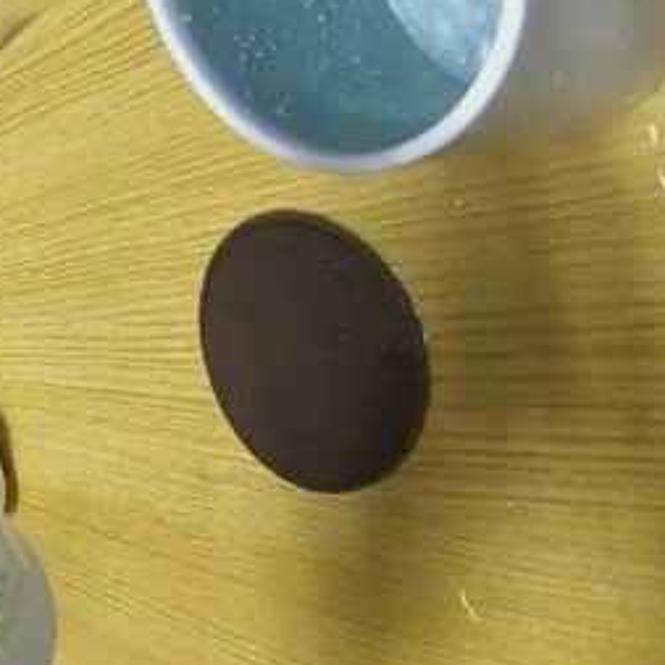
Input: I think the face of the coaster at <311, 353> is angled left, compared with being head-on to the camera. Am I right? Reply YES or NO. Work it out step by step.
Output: Normal (right, down, forward): x=-0.53, y=0.22, z=-0.82
Result: YES
